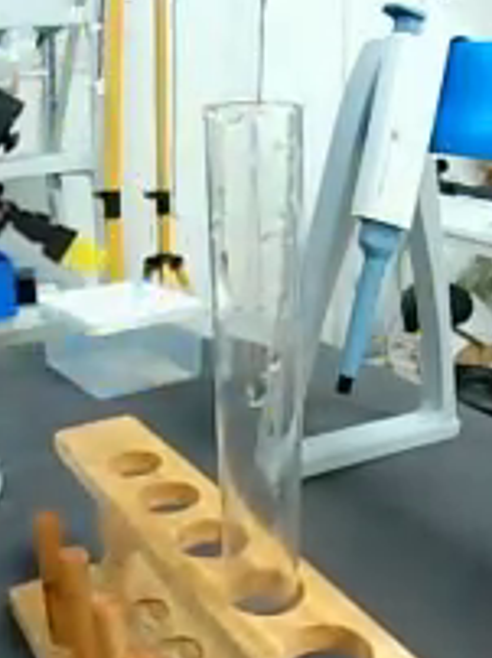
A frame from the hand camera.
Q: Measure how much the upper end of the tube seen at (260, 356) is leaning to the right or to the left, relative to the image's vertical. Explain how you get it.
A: Ends: upper (245, 102); lower (270, 614)
Result: To the left by 3°.
